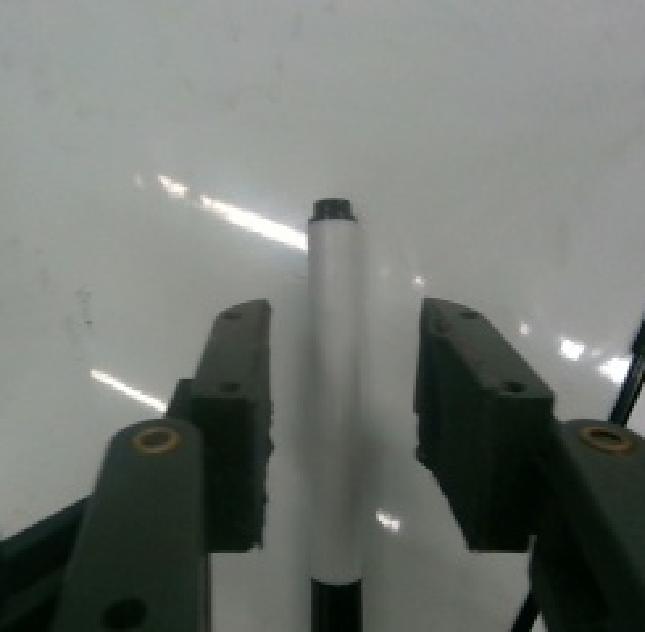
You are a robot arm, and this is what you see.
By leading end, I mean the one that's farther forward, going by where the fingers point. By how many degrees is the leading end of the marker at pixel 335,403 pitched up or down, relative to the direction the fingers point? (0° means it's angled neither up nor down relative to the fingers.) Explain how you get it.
Ends: upper 333,198; lower 337,631
Axis, lower to upper (right, down, forward): (-0.01, -1.00, 0.09)
Fingers: (-0.05, -0.31, 0.95)
Result: Up by 67°.
